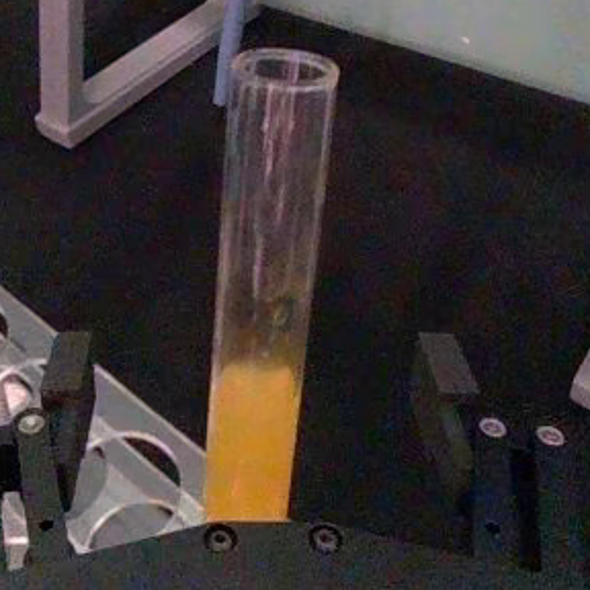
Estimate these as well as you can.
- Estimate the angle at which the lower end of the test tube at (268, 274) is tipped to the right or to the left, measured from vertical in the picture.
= 5 deg left
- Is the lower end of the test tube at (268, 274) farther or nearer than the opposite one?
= farther
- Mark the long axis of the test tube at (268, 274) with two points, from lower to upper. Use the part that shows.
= (247, 523) and (287, 50)
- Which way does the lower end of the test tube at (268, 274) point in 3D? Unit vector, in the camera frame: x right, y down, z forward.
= x=-0.09, y=0.81, z=0.58
